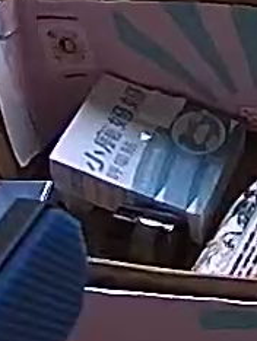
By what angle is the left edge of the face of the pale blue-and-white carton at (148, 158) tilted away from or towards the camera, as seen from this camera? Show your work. Normal (right, down, forward): (-0.02, -0.58, -0.81)
Result: 0 degrees
